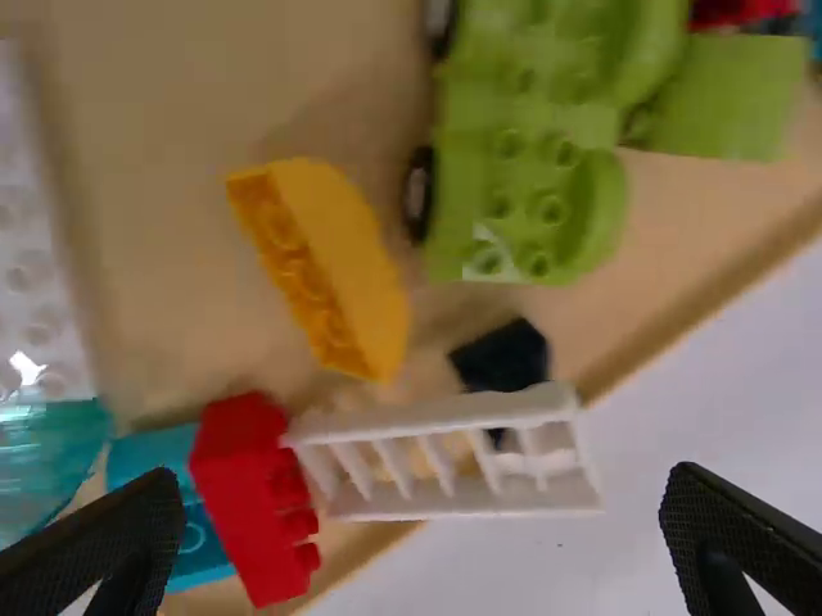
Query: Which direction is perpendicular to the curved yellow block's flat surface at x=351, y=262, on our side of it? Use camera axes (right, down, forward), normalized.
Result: [0.69, -0.11, -0.71]
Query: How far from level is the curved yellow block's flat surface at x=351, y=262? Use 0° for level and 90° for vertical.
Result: 43°.
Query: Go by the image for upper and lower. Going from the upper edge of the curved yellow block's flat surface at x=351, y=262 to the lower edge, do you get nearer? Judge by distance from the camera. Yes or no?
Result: Yes.
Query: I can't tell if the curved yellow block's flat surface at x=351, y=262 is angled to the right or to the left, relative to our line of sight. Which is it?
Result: To the right.
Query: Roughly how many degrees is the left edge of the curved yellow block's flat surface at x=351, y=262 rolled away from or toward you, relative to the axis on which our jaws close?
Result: Toward me by 45°.
